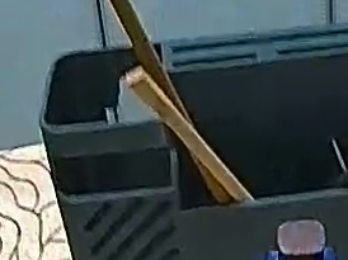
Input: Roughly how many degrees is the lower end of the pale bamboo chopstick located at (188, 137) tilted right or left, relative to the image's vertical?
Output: Right by 39°.
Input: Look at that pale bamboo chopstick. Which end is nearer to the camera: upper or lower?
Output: Upper.
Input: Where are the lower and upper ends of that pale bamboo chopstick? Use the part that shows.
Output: (244, 206) and (133, 68)
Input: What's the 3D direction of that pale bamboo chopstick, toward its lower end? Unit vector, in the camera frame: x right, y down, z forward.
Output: x=0.50, y=0.61, z=0.61
